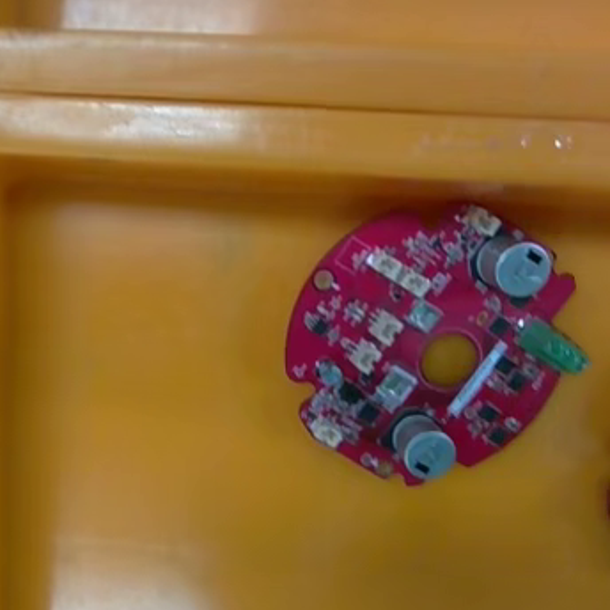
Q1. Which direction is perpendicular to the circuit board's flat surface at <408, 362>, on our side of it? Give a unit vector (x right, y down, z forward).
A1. [0.20, 0.23, -0.95]

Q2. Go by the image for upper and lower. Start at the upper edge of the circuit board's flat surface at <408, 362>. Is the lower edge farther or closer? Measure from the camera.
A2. Farther.

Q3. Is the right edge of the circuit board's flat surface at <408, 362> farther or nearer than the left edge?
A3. Farther.

